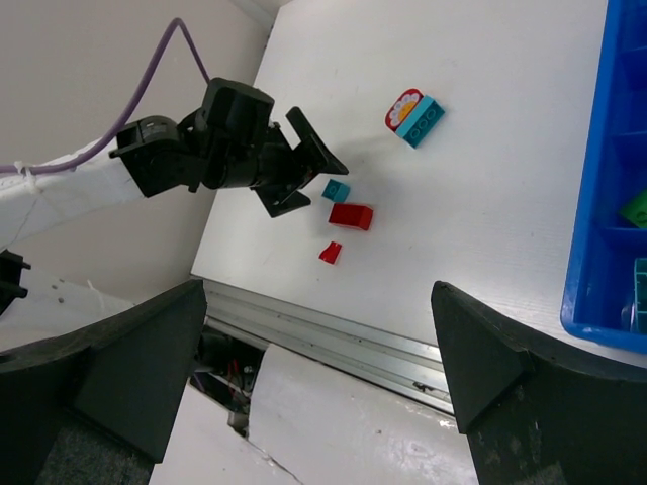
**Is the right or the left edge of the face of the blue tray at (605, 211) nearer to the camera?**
left

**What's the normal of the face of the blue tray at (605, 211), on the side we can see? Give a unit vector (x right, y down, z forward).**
(0.59, 0.02, -0.81)

